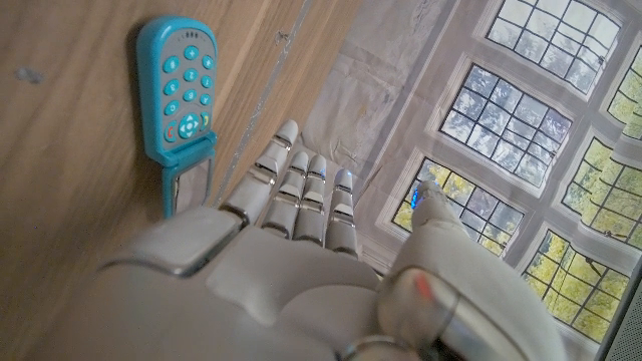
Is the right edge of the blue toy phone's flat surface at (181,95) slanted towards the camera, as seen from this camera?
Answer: no
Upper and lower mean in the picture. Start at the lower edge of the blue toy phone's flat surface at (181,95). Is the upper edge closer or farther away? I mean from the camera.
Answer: closer
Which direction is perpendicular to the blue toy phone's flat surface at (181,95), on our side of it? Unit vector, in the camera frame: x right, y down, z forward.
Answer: [0.89, 0.45, -0.08]
